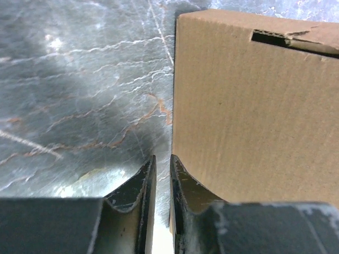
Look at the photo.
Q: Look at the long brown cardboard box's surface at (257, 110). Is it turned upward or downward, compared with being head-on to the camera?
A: Down.
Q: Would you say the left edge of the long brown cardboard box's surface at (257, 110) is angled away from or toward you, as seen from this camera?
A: Away.
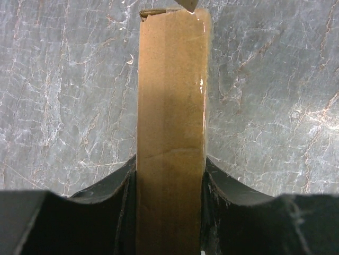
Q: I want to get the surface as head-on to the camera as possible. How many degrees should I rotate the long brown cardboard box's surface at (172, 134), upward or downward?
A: Turn it up by 4 degrees.
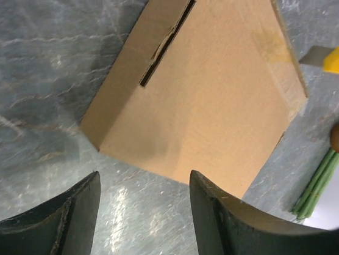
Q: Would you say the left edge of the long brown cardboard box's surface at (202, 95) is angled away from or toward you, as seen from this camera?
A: Toward.
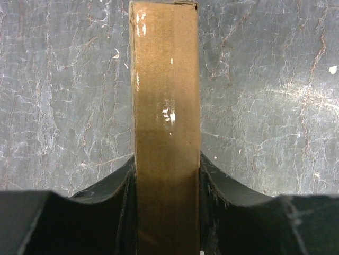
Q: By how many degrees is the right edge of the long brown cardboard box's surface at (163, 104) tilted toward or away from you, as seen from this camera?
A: Away by 2 degrees.
